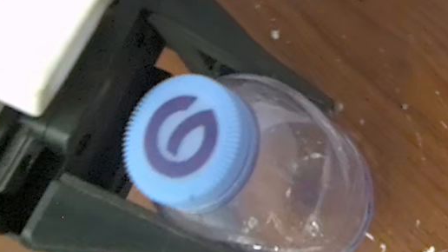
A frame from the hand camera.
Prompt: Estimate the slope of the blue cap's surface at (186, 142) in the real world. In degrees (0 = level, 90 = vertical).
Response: 6°.

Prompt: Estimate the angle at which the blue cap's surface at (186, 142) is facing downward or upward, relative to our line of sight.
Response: Up by 10°.

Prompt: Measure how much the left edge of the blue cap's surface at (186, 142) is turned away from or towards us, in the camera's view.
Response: Away by 24°.

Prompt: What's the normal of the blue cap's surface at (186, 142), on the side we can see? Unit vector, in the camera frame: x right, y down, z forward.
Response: (-0.35, -0.18, -0.92)

